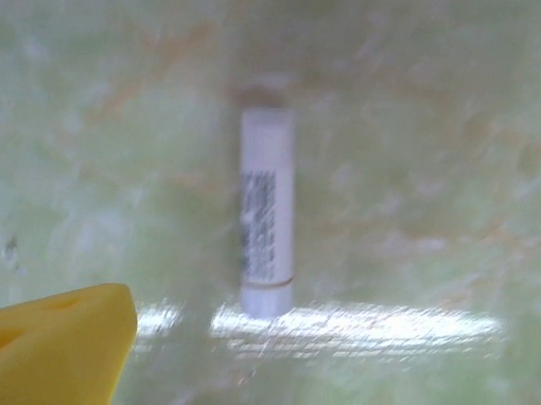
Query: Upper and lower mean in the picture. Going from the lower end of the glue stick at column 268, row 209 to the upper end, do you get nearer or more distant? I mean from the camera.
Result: nearer
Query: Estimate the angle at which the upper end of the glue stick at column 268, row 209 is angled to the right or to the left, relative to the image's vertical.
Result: 1° to the left
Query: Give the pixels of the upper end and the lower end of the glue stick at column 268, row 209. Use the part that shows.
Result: column 266, row 108 and column 270, row 317
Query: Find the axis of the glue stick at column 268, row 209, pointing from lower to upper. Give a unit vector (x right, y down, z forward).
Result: (-0.02, -0.98, -0.22)
